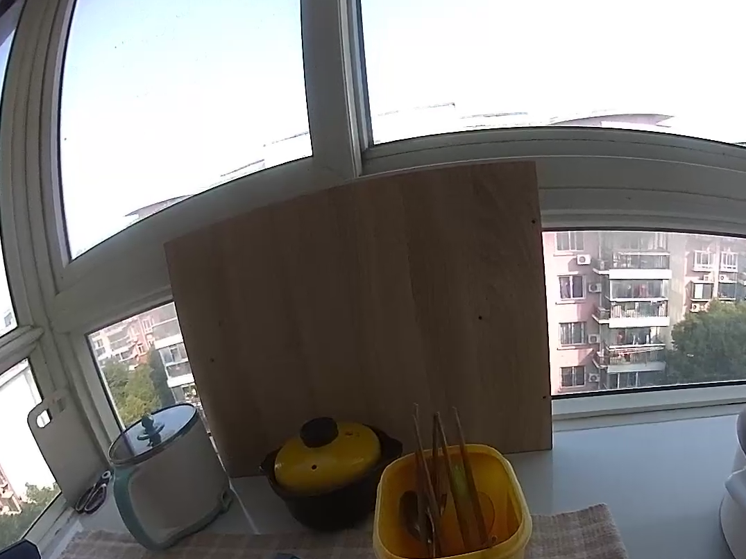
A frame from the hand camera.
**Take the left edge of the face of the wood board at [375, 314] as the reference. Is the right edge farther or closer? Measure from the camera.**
closer

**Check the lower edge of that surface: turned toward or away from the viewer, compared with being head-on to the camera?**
away

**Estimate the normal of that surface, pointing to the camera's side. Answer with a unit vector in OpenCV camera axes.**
(-0.22, 0.11, -0.97)

